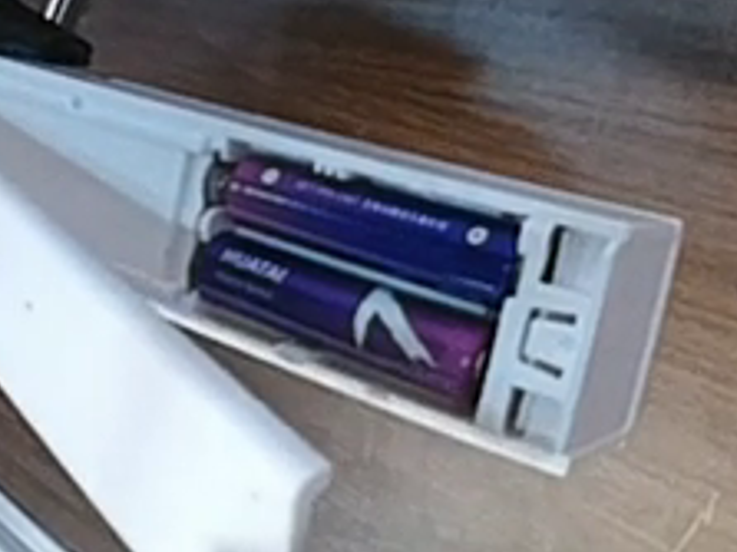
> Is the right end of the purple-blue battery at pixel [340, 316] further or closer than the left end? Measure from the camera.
Closer.
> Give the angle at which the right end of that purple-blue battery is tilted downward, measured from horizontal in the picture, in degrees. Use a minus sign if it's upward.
22
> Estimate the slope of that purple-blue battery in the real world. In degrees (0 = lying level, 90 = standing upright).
7°.
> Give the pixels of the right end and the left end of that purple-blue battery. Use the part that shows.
[487, 373] and [195, 255]
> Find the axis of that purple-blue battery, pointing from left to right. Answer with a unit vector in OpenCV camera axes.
[0.81, 0.31, -0.51]
